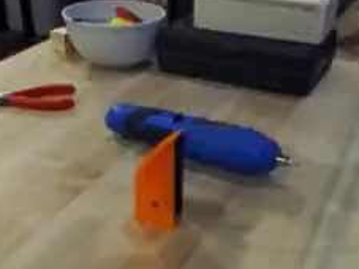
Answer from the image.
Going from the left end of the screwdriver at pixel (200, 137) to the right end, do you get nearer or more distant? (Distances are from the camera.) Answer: nearer
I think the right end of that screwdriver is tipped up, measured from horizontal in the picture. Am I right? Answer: no
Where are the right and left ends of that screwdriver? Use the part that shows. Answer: (292, 165) and (107, 109)
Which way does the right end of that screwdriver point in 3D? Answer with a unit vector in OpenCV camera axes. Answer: (0.82, 0.25, -0.52)
